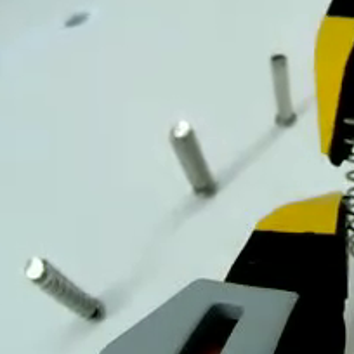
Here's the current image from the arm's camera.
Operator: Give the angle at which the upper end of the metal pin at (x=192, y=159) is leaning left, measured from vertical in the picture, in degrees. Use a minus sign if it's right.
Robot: 25
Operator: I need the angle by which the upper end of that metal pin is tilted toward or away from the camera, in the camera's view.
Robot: Toward by 48 degrees.
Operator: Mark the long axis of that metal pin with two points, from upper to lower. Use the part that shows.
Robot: (x=176, y=122) and (x=209, y=195)
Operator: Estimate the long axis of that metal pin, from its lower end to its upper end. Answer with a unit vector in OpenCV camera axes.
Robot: [-0.31, -0.59, -0.75]
